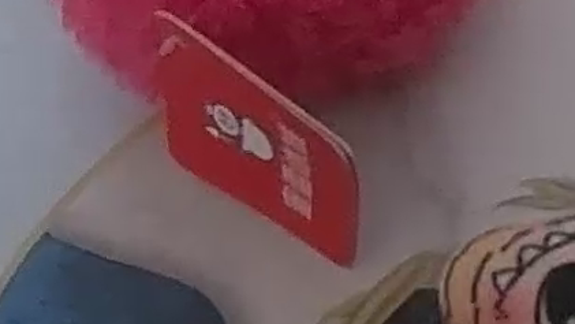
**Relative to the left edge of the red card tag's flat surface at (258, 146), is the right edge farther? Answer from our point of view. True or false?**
false

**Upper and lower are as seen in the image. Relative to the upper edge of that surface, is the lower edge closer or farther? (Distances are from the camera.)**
farther

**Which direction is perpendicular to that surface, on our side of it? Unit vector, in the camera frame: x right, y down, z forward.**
(-0.59, 0.68, -0.45)

